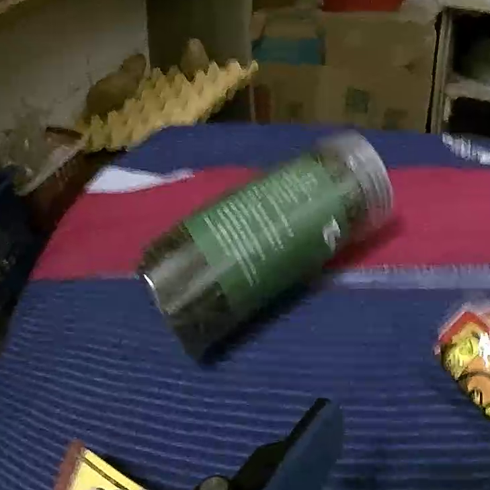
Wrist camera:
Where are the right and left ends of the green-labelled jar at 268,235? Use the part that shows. 382,163 and 163,317
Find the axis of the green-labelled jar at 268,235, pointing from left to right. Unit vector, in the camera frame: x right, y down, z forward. [0.81, -0.53, 0.24]
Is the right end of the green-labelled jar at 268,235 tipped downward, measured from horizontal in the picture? no
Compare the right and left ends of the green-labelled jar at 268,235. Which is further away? right
